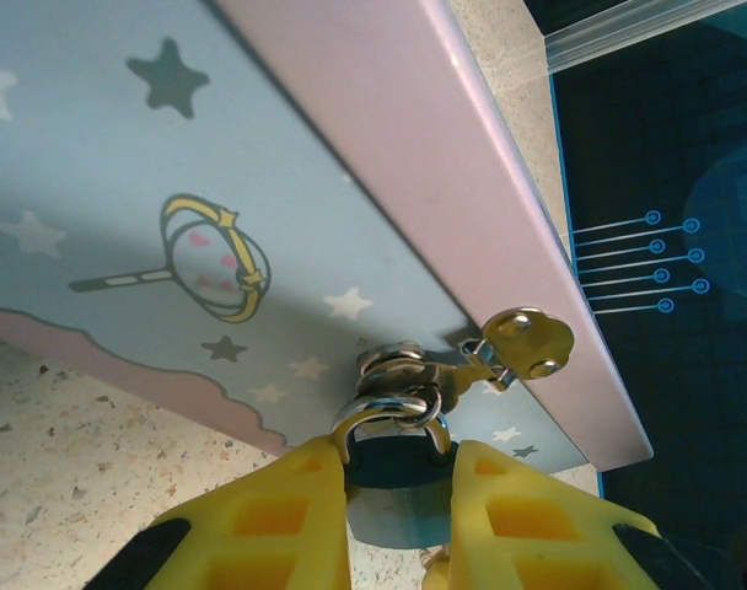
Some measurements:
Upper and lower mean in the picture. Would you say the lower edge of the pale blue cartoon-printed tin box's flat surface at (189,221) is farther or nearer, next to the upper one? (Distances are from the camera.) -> Farther
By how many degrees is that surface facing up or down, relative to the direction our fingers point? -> 19 deg down
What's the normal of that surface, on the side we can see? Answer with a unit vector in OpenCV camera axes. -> x=0.02, y=0.72, z=-0.69
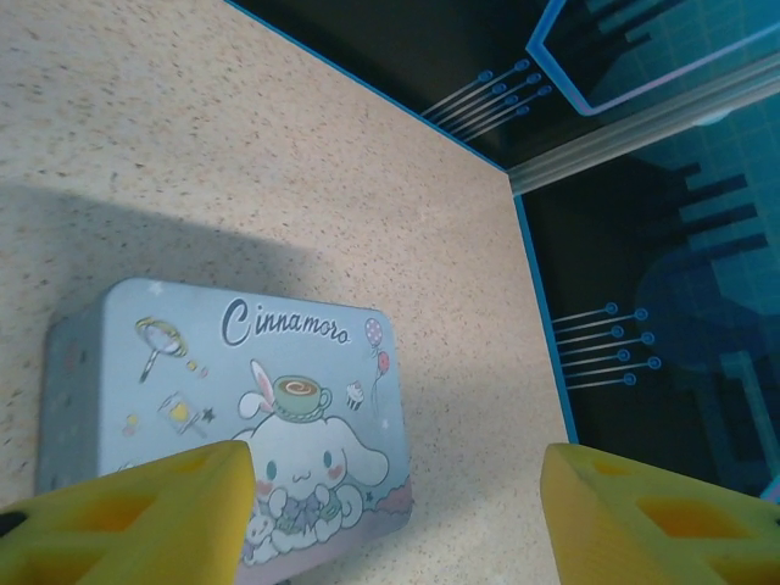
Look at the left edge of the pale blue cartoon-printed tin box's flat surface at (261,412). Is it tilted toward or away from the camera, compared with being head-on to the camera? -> Toward
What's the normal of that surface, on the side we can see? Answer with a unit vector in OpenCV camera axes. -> x=0.77, y=-0.25, z=-0.59
